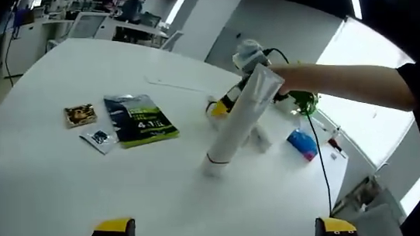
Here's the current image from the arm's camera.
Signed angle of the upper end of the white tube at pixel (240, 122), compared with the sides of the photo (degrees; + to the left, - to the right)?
-31

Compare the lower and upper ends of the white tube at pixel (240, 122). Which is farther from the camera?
the lower end

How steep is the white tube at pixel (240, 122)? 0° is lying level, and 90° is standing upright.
88 deg

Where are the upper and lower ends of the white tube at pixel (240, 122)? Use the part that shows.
(271, 70) and (208, 175)

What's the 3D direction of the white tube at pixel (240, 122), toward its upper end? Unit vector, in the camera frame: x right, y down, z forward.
[0.40, -0.82, -0.41]

